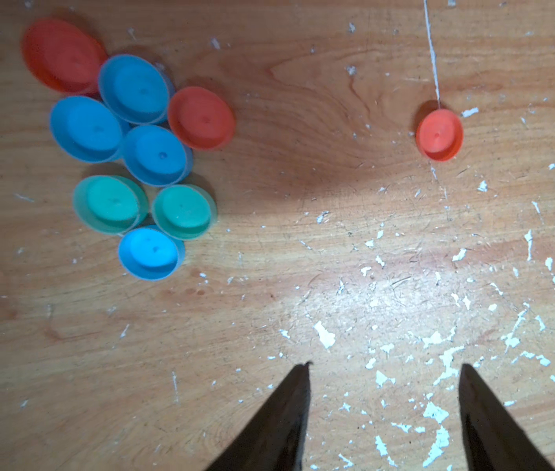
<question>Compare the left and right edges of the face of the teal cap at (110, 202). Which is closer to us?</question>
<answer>The right edge</answer>
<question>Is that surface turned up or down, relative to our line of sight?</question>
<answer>Down</answer>
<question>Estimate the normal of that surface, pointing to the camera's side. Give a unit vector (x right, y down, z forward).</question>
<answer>(-0.15, 0.34, -0.93)</answer>
